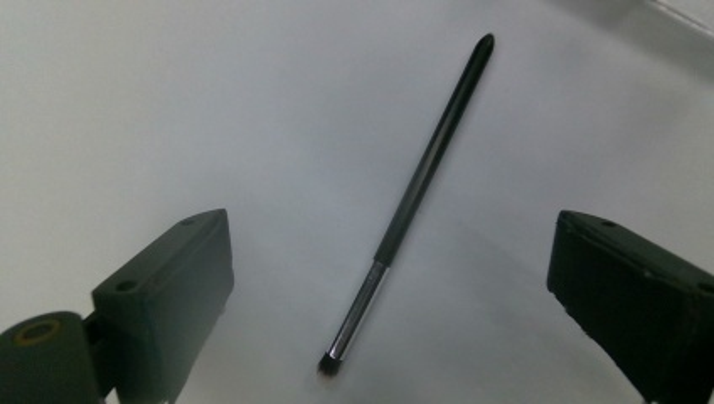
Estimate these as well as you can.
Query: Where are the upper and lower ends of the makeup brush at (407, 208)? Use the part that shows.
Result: (491, 34) and (325, 376)
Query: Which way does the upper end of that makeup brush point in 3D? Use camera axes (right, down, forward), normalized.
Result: [0.44, -0.90, 0.02]
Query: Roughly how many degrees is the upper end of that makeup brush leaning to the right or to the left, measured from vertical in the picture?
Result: 26° to the right
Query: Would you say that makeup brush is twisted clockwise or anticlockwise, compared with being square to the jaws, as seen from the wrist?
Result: Clockwise
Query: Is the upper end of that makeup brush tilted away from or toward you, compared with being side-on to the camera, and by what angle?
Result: 5° away from me
